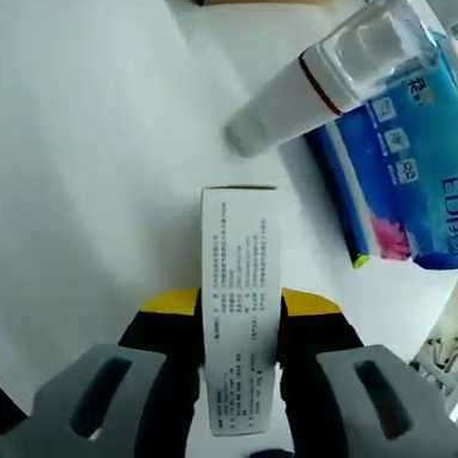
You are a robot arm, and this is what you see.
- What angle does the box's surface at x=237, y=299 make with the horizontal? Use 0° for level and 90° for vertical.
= 18 degrees
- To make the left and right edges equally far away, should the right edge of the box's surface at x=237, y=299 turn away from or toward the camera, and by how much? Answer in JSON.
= {"turn": "toward", "degrees": 5}
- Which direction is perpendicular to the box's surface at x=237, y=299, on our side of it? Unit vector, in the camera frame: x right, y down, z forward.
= [0.04, 0.04, -1.00]
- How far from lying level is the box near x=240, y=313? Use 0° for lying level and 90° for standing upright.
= 2 degrees
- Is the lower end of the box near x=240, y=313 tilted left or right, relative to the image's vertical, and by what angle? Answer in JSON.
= {"direction": "left", "degrees": 2}
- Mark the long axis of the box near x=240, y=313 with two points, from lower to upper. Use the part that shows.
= x=235, y=435 and x=242, y=186
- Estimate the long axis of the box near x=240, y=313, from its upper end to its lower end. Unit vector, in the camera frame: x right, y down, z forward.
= [-0.02, 1.00, 0.04]
